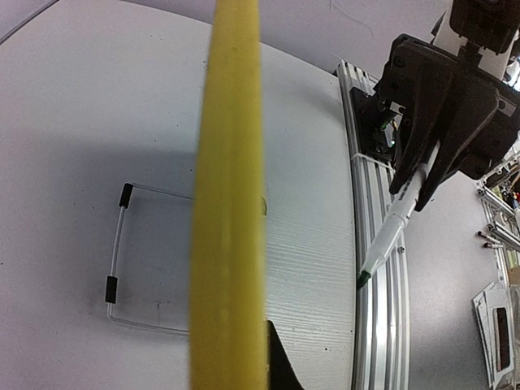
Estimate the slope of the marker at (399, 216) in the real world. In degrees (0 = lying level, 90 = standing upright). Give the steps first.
Ends: lower (356, 288); upper (434, 140)
Axis, upper to lower (right, down, forward): (-0.64, 0.65, -0.41)
Up: (0.36, -0.46, -0.81)
Result: 11 degrees
